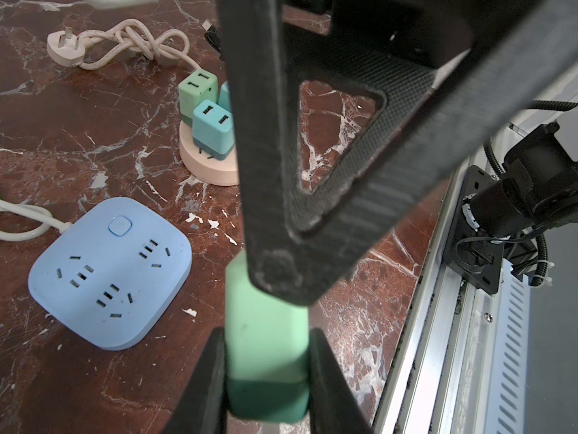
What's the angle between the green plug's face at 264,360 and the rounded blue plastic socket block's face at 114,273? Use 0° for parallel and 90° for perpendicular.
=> 32°
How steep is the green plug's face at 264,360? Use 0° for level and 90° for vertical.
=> 32°
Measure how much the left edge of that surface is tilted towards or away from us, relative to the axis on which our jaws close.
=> away from us by 4°
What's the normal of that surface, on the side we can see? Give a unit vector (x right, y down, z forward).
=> [0.00, -0.01, -1.00]
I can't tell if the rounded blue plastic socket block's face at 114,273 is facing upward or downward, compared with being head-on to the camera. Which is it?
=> upward
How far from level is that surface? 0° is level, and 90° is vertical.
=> 0°
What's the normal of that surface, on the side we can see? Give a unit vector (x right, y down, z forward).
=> [0.29, -0.44, -0.85]
